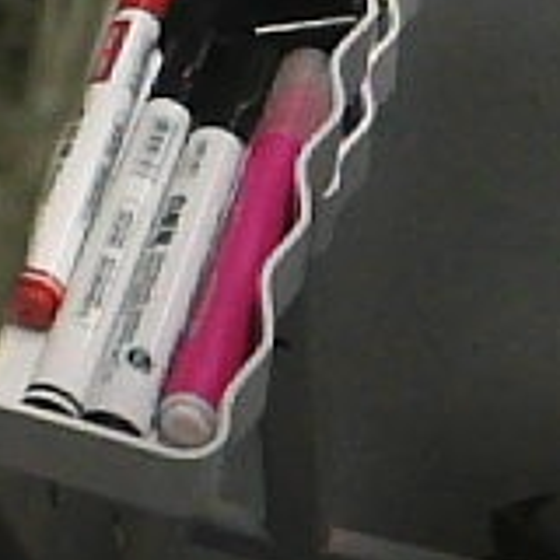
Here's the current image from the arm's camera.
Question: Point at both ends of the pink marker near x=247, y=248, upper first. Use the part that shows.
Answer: x=317, y=49 and x=179, y=447

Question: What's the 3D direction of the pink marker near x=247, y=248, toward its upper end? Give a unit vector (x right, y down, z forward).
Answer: (0.24, -0.74, 0.63)

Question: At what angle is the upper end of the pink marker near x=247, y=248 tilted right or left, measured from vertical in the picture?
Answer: 19° right

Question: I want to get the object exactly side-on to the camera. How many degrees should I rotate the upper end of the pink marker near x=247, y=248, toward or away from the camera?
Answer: turn it 40° toward the camera

